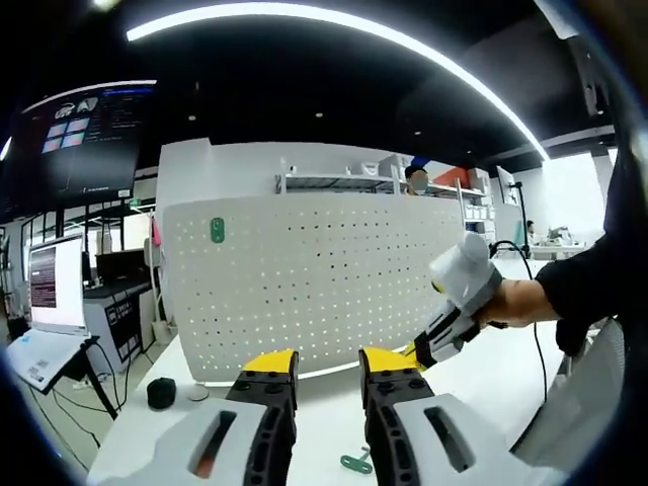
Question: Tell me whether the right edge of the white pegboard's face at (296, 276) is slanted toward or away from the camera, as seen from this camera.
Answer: Away from the camera

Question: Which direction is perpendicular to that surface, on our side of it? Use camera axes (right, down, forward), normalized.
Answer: x=0.28, y=-0.01, z=-0.96

